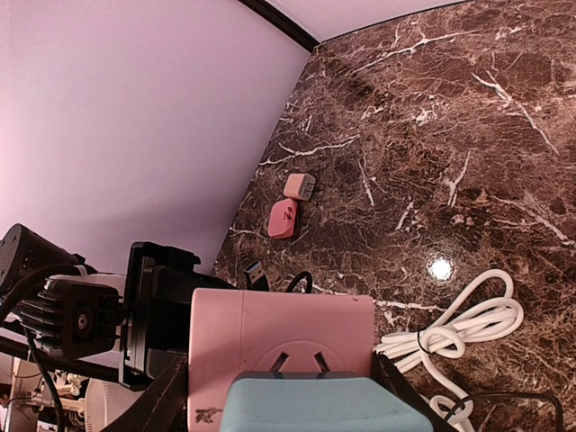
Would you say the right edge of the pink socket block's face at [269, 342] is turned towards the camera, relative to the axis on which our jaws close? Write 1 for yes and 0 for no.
0
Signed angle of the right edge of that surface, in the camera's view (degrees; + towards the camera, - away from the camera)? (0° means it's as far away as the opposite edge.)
-6
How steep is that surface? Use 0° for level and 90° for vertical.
60°.
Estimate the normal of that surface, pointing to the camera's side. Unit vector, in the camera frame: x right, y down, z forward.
[0.17, -0.26, -0.95]
